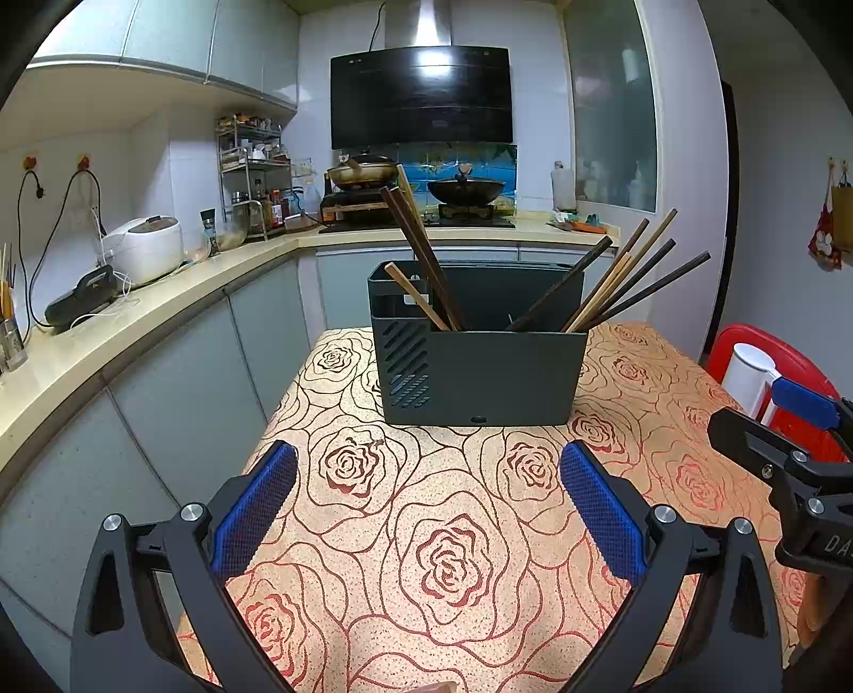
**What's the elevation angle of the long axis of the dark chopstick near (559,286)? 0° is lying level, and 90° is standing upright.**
52°.

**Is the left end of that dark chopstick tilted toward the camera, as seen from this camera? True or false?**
False.

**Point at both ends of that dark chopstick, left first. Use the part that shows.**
(507,334) and (609,237)

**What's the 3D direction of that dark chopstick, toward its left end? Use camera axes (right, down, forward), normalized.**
(-0.48, 0.55, 0.69)

